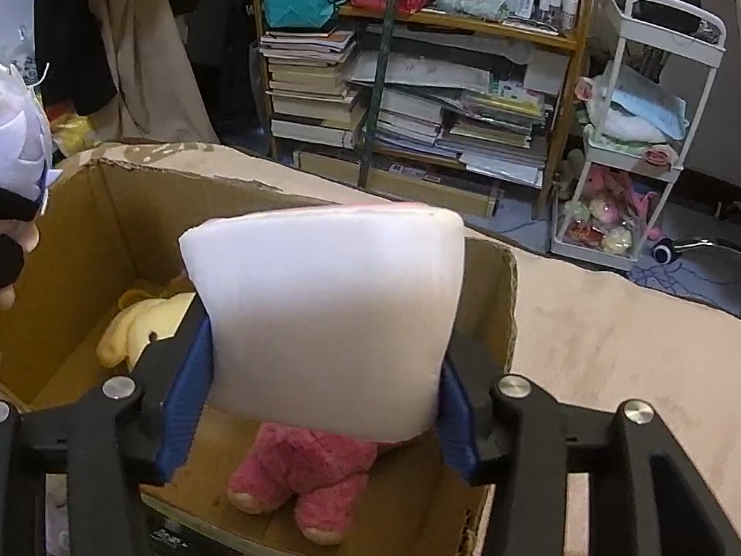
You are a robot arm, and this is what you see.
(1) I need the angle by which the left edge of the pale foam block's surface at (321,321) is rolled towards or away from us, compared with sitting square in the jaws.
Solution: 19 degrees away
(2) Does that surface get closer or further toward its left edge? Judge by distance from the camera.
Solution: Further
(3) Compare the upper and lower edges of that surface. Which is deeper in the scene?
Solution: Lower
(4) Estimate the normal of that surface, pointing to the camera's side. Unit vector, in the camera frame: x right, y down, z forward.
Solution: (-0.21, 0.20, -0.96)
